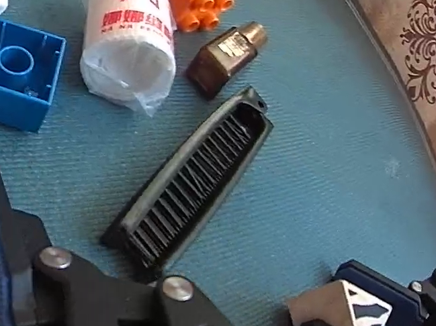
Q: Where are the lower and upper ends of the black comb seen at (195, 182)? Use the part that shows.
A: (119, 261) and (261, 95)
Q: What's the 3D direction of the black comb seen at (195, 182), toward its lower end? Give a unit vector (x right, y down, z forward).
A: x=-0.45, y=0.53, z=-0.72
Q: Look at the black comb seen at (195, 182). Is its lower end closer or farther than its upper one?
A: closer
